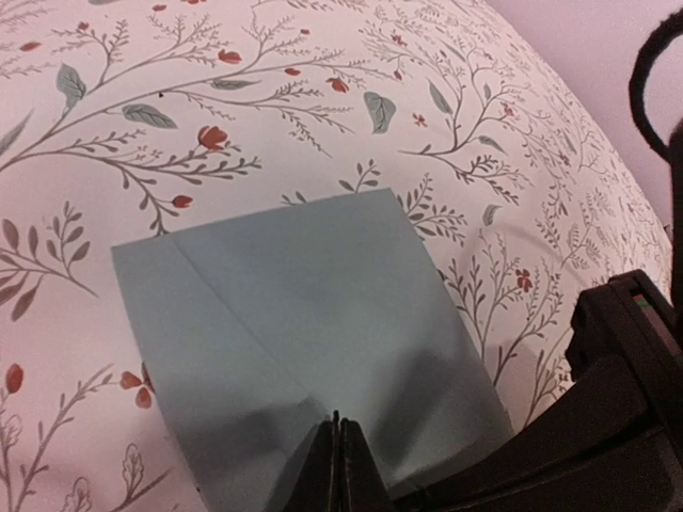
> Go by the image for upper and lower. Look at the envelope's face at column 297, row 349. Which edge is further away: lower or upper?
the upper edge
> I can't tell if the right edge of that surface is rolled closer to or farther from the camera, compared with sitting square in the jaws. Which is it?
farther from the camera
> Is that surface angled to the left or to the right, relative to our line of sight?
to the right
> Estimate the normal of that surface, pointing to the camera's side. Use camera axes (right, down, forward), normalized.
(0.43, -0.40, -0.81)
